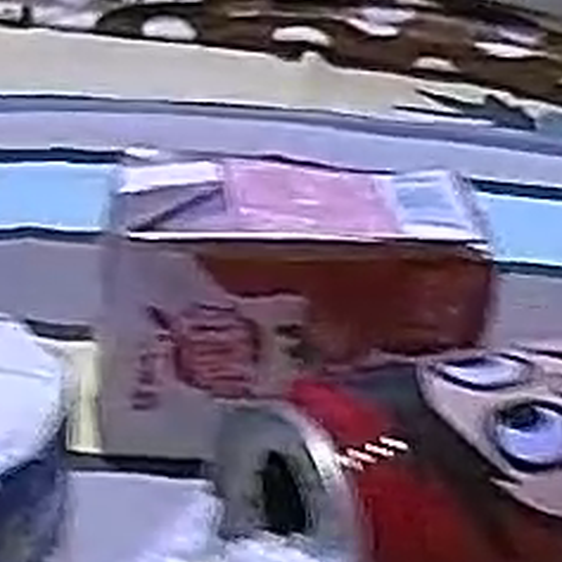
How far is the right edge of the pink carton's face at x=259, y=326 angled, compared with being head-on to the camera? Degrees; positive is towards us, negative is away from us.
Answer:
-10
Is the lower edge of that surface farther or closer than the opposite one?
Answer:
Farther.
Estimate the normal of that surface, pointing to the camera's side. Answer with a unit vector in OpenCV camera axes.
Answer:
[0.16, 0.50, -0.85]
